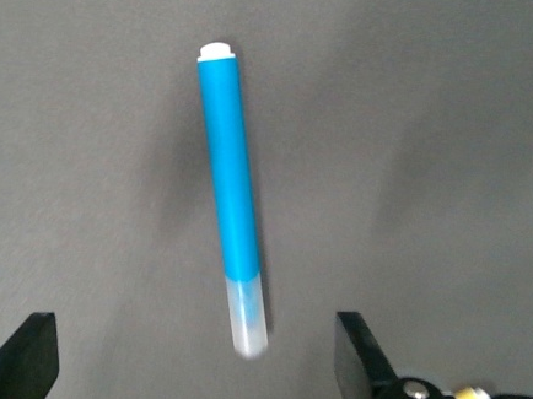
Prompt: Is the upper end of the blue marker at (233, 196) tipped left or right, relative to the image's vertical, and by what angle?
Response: 7° left

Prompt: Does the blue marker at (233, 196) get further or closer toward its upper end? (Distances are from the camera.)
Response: Closer

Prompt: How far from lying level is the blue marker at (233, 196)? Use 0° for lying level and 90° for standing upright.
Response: 4°

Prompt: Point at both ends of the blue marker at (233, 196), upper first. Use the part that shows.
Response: (215, 43) and (253, 357)

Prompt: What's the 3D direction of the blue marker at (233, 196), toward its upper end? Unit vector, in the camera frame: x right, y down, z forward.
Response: [-0.10, -0.94, -0.32]

